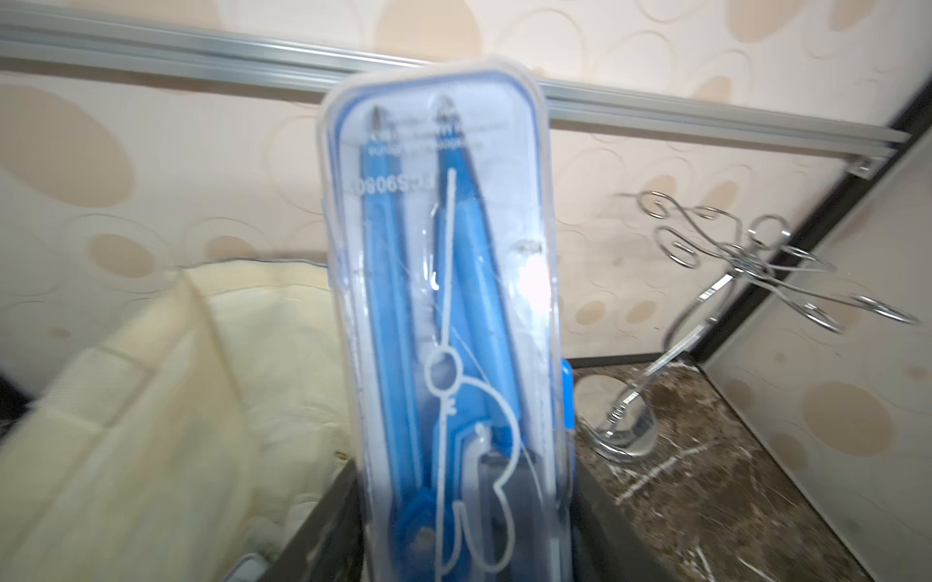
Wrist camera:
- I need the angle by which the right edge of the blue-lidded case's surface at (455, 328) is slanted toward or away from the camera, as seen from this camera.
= 2° toward the camera
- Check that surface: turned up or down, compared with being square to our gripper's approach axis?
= up
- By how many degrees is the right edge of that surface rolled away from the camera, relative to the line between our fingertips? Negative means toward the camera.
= -1
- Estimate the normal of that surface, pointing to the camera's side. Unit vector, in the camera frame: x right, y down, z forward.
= (0.00, 0.03, -1.00)
